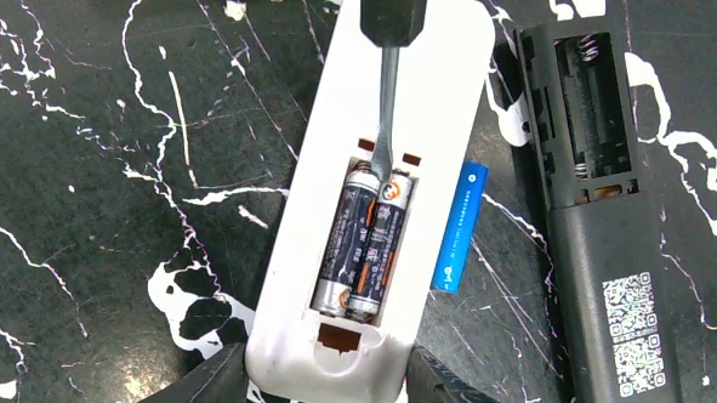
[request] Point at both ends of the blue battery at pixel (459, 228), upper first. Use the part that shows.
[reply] (477, 162) and (443, 290)
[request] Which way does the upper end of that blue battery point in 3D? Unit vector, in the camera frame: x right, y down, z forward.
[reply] (0.25, -0.95, 0.18)
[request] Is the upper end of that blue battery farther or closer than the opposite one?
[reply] Farther.
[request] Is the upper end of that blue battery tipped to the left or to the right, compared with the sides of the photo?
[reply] To the right.
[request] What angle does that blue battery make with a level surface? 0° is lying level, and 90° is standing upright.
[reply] 1°.
